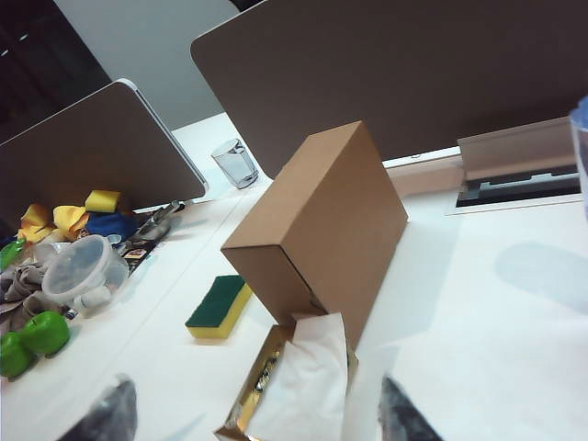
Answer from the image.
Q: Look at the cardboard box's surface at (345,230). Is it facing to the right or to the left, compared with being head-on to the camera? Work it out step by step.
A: Normal (right, down, forward): [0.76, -0.09, -0.65]
Result: right
